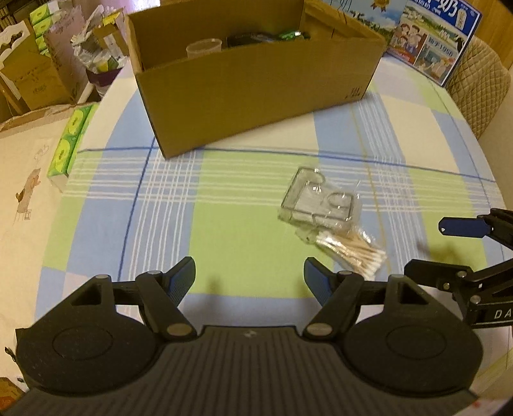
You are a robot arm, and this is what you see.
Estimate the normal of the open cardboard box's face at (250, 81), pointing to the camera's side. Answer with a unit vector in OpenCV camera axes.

[0.45, 0.83, -0.32]

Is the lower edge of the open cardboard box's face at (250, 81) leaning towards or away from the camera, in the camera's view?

away

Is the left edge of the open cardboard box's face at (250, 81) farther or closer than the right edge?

closer

